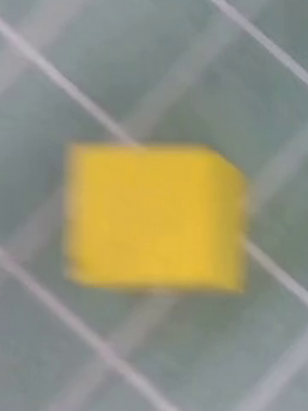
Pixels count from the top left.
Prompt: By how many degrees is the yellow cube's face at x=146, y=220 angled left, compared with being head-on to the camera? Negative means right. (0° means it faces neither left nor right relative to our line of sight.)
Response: 19

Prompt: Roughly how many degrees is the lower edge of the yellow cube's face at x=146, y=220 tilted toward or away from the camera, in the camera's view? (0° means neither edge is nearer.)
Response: 8° toward.

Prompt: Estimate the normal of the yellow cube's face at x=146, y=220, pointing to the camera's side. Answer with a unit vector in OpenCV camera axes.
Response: (-0.32, -0.14, -0.94)

